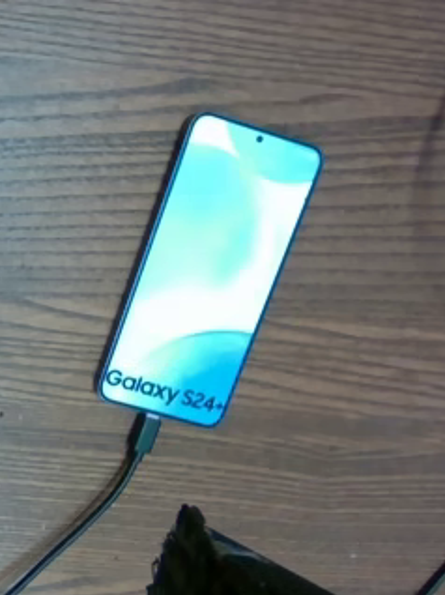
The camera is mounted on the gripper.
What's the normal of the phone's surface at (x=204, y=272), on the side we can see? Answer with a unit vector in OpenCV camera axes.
(0.52, 0.13, -0.84)
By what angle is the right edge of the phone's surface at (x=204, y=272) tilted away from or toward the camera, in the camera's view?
30 deg away.
